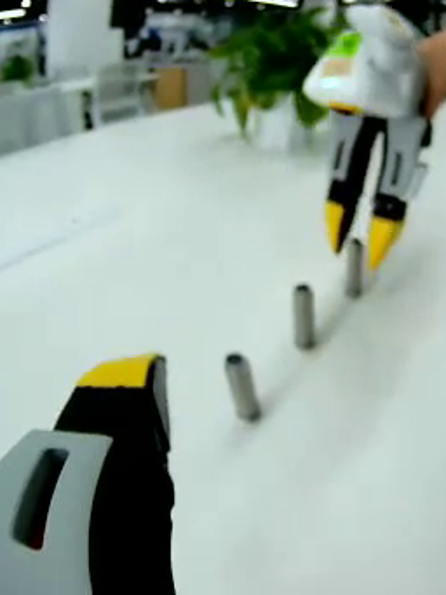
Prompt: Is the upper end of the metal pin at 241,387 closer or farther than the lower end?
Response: Closer

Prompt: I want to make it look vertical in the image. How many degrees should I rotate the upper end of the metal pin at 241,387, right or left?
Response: Turn it right by 14 degrees

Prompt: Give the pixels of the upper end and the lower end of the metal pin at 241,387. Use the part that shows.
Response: 233,353 and 251,421

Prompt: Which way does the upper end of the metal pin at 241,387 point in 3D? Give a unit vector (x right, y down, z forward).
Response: [-0.12, -0.79, -0.60]

